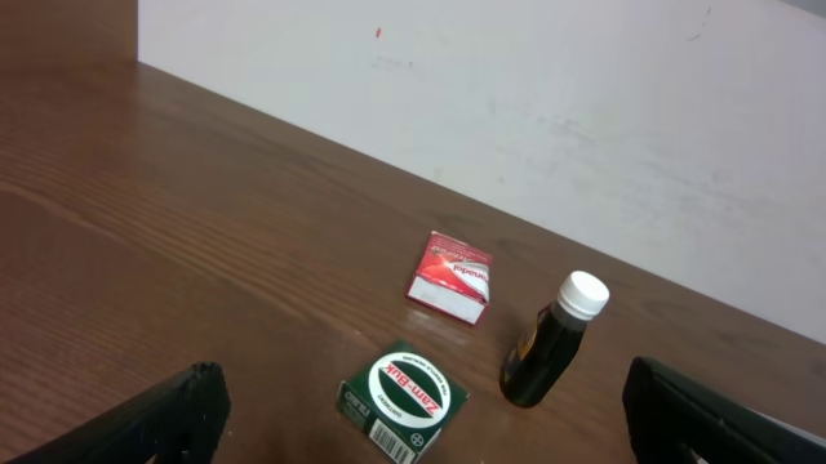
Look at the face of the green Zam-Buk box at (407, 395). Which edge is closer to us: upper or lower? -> the lower edge
